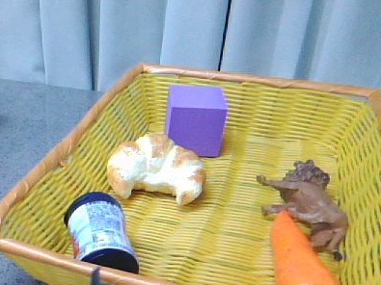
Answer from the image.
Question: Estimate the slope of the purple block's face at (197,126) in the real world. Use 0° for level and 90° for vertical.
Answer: 85 degrees

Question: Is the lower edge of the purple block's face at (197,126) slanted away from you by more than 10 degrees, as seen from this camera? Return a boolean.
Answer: true

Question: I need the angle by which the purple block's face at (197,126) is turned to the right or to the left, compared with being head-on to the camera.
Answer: to the right by 8 degrees

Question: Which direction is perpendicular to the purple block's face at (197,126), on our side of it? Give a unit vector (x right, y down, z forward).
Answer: [0.11, 0.51, -0.86]

